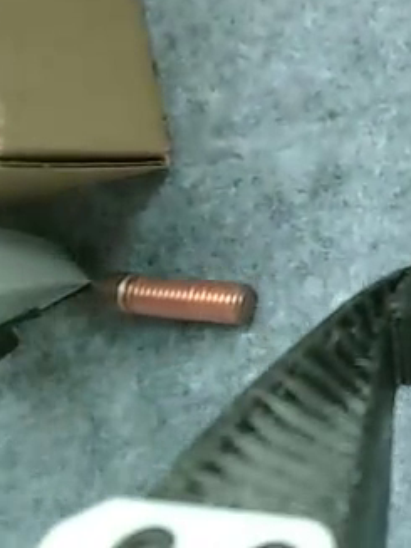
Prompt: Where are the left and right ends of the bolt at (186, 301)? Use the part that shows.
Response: (112, 295) and (255, 307)

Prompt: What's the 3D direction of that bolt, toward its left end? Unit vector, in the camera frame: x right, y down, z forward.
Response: (-0.81, -0.09, 0.57)

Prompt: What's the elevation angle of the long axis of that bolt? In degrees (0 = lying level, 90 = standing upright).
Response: 1°.

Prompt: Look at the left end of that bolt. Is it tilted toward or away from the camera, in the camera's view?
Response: Away.

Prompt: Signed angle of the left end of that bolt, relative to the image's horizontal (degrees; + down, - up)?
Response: -5

